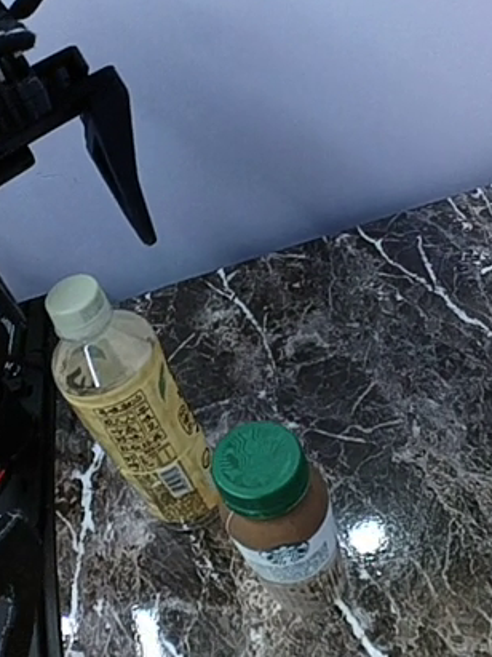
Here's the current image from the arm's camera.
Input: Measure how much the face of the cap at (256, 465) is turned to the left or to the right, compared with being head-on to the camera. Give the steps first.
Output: Normal (right, down, forward): (-0.23, -0.68, -0.69)
Result: Left by 15°.
